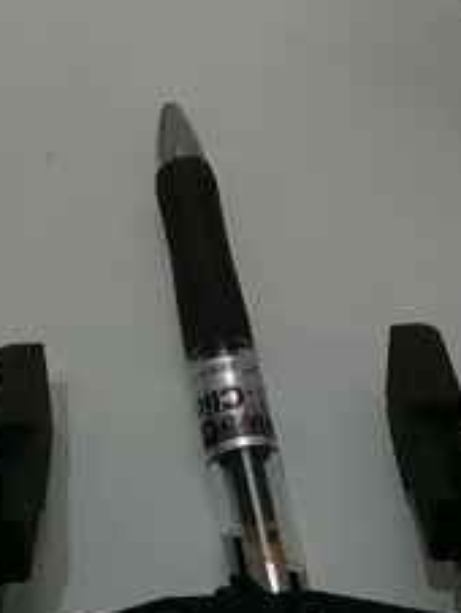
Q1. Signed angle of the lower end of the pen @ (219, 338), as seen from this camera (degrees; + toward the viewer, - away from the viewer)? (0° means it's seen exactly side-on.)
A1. 25

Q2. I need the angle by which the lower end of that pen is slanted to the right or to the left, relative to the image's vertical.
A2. right by 12°

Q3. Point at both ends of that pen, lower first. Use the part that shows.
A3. (275, 596) and (168, 104)

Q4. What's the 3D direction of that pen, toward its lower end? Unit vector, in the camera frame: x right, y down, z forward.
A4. x=0.20, y=0.88, z=-0.42

